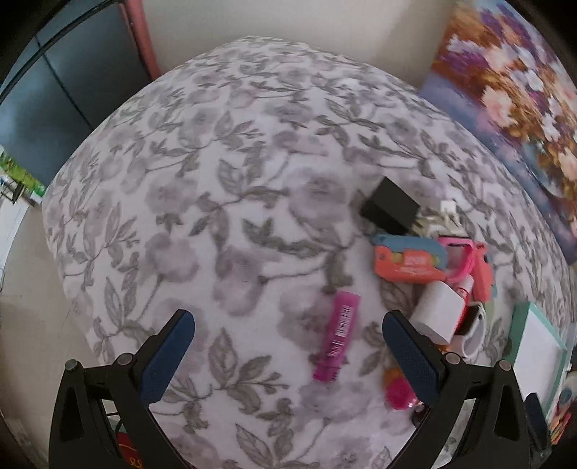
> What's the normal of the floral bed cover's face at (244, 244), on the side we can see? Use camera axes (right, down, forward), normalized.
[0.00, -0.37, -0.93]
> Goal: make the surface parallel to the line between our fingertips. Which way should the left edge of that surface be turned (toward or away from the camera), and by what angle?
turn it 1° toward the camera
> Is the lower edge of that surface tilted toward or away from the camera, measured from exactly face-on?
toward
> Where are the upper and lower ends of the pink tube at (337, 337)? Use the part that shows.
(349, 291) and (323, 382)
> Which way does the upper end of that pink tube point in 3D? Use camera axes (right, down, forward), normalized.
[0.29, -0.88, 0.36]
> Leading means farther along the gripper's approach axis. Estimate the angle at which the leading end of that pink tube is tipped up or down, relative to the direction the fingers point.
56° up
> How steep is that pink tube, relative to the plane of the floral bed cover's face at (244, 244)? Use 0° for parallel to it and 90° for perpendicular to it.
0°
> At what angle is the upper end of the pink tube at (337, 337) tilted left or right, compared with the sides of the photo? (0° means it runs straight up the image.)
16° right
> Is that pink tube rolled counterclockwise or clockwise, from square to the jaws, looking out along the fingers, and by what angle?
20° clockwise
